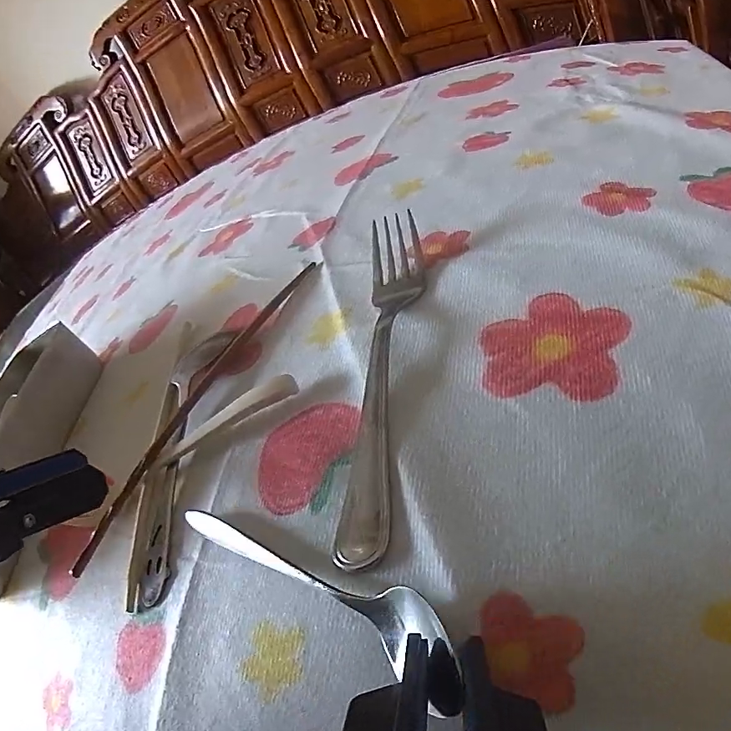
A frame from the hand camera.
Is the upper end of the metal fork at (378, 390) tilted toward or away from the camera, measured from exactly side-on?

Away

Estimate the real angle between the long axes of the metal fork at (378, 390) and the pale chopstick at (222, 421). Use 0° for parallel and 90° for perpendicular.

74°

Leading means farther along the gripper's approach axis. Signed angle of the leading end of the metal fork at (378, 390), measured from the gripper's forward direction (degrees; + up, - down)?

49

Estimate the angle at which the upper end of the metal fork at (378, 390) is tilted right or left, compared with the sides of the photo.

Right by 8°

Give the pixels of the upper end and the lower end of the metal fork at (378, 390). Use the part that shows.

(407, 211) and (356, 571)

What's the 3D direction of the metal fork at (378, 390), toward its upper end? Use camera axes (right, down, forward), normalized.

x=0.12, y=-0.72, z=0.69

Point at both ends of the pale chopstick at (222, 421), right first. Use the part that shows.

(293, 377) and (154, 467)

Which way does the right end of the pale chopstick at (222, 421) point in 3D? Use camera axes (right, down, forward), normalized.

x=0.86, y=-0.46, z=-0.22

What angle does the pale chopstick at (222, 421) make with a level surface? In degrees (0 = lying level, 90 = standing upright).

3°

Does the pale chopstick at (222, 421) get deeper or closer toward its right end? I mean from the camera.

Closer

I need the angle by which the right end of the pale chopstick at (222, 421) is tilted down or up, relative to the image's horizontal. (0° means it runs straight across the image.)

Up by 33°

